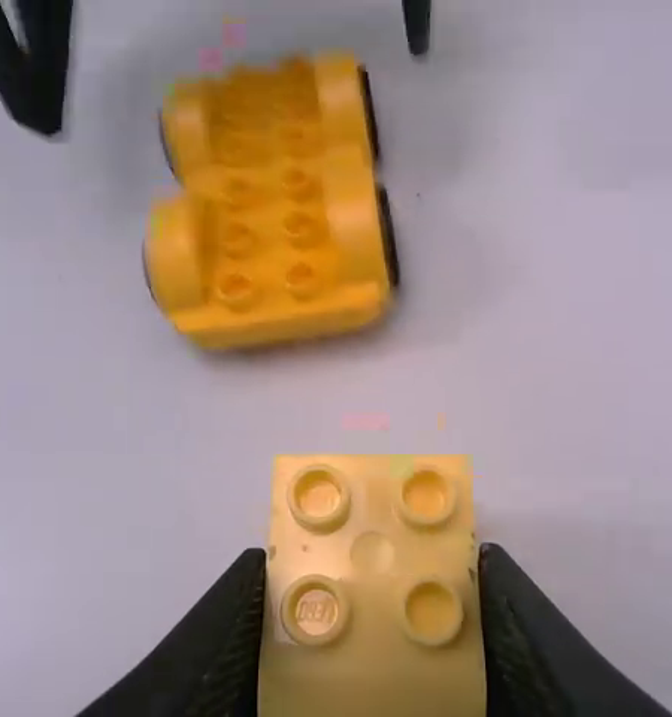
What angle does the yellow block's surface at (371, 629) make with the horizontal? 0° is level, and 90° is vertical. 9°
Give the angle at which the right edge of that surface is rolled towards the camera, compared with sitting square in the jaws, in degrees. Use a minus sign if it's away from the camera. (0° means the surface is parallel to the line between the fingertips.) 0
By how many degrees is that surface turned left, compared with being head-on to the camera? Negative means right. 0
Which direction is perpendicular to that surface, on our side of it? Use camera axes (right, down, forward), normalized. (-0.06, -0.40, -0.91)
